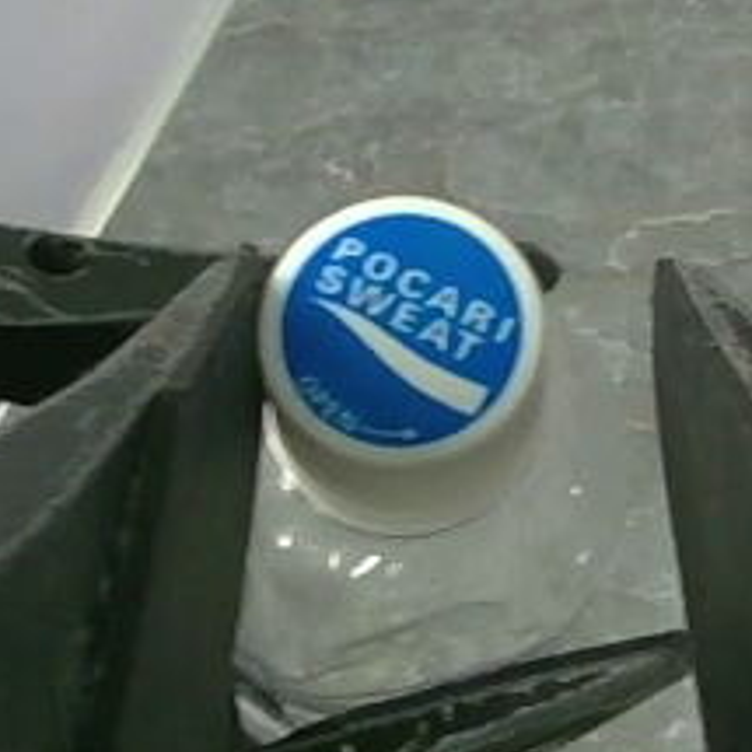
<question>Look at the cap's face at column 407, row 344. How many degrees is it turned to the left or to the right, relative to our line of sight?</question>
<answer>0°</answer>
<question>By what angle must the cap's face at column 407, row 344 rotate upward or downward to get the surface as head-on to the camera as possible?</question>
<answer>Turn it downward by 17°</answer>
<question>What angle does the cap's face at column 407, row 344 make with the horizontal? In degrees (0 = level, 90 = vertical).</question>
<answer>29°</answer>
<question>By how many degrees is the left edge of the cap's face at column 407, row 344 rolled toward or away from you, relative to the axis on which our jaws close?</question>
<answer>Toward me by 3°</answer>
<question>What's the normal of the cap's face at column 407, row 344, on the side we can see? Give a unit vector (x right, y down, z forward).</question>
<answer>[-0.02, -0.27, -0.96]</answer>
